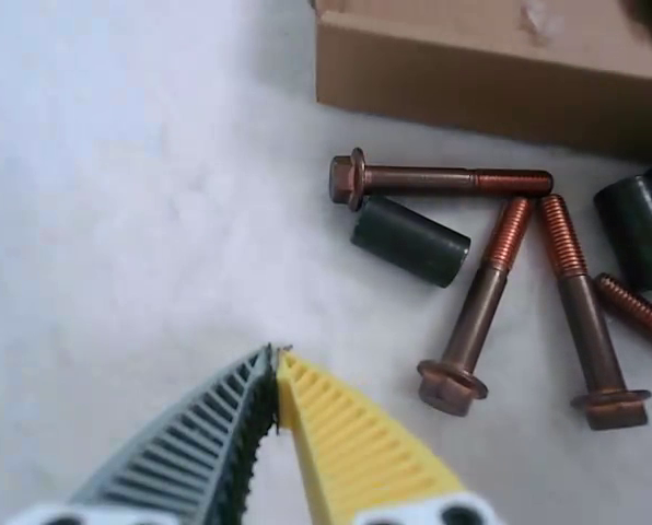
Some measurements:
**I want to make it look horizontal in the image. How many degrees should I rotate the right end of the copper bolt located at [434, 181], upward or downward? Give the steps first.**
Ends: right [552, 184]; left [329, 178]
Result: turn it upward by 2°

